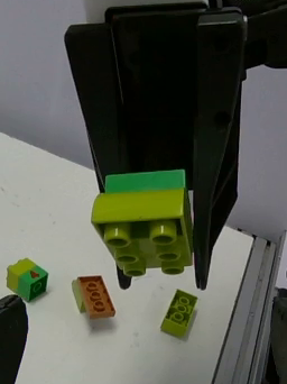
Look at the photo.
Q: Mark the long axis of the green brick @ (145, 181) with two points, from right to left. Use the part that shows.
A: (185, 178) and (105, 184)
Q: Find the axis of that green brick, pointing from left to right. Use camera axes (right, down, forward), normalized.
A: [0.98, -0.06, -0.19]
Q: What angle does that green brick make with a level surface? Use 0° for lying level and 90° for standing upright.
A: 23 deg.
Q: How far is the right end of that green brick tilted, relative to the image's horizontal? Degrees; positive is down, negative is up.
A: -4
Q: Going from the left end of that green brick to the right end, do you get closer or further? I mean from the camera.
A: Closer.
